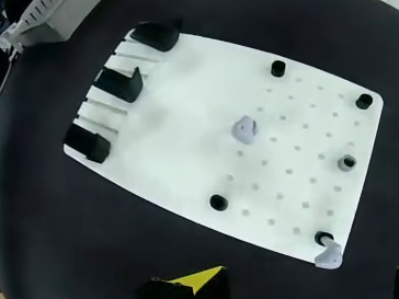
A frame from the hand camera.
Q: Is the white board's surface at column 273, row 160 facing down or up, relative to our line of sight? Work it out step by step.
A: Normal (right, down, forward): x=-0.28, y=-0.29, z=-0.92
Result: Up.
